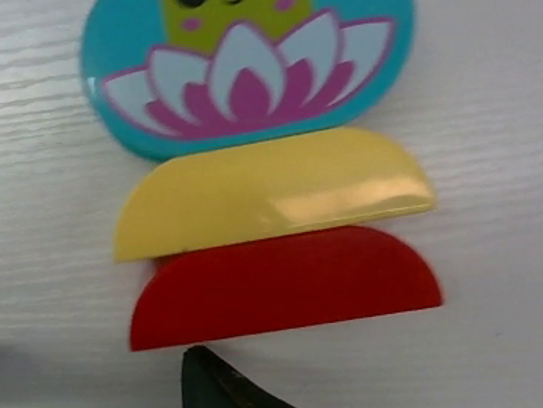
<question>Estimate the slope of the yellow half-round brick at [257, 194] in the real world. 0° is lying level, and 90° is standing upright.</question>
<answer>0°.</answer>
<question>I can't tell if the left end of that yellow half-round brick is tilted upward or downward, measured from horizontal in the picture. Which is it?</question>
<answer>Down.</answer>
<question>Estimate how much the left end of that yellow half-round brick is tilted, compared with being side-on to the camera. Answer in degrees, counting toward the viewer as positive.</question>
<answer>11</answer>
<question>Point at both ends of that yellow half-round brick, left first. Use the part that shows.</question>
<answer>[109, 224] and [430, 159]</answer>
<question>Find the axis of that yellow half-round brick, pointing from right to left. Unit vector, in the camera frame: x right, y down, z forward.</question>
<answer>x=-0.96, y=0.18, z=-0.20</answer>
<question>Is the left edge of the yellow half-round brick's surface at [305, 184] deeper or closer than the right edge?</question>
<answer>Closer.</answer>
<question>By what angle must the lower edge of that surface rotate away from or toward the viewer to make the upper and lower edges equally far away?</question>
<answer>Turn it 3° away from the viewer.</answer>
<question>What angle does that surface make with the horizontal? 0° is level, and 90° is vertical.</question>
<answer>3°.</answer>
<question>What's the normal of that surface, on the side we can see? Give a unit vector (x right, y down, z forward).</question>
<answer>x=0.22, y=-0.02, z=-0.97</answer>
